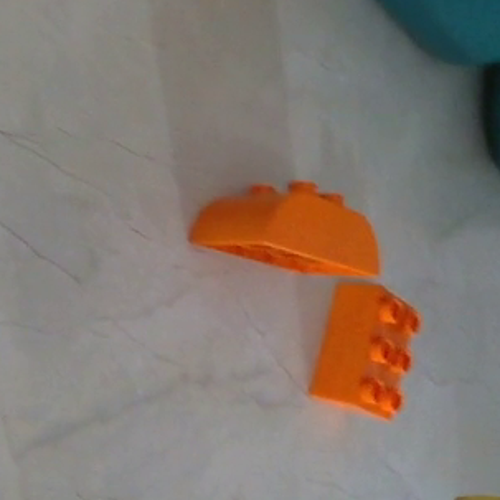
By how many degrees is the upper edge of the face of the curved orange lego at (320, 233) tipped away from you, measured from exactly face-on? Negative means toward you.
-2
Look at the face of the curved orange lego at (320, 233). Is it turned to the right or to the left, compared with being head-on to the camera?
to the right
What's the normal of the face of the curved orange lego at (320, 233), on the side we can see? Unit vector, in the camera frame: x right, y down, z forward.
x=0.76, y=0.03, z=-0.65
